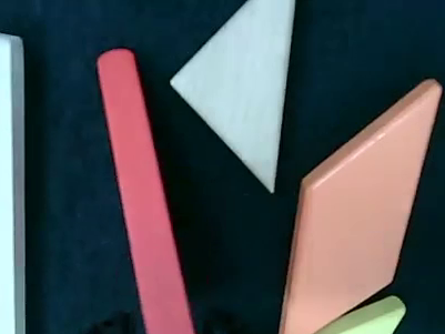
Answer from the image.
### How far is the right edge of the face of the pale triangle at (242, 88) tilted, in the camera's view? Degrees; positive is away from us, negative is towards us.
5

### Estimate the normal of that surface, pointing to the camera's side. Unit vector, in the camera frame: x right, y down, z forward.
x=0.05, y=0.26, z=-0.96

